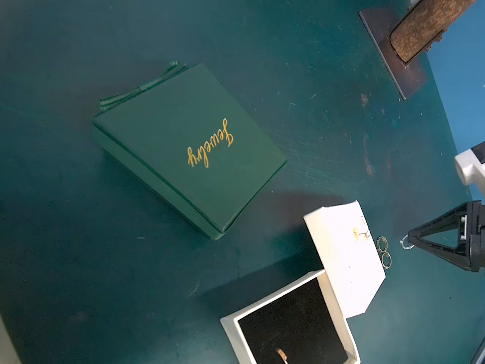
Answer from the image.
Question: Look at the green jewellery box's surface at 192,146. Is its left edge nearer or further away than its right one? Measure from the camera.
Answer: nearer

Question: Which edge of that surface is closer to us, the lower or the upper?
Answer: the lower edge

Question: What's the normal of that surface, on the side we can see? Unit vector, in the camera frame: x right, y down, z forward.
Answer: (0.32, -0.35, -0.88)

